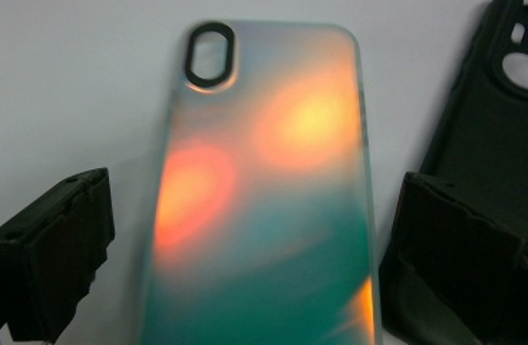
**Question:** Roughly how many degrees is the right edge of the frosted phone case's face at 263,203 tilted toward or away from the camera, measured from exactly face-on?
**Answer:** 5 degrees away

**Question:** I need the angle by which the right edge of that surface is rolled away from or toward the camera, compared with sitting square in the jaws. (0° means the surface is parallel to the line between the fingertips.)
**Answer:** 2 degrees toward

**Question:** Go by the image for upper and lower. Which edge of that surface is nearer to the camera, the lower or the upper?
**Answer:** lower

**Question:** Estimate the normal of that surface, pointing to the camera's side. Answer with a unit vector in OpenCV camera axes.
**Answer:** (0.09, -0.34, -0.94)

